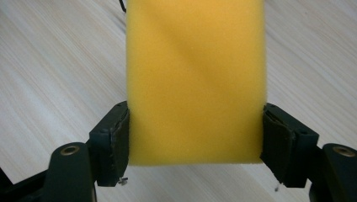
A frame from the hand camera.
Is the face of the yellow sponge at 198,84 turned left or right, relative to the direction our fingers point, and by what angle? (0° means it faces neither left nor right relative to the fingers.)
1° left.
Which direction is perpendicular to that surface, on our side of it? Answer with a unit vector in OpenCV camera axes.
(-0.01, 0.01, -1.00)
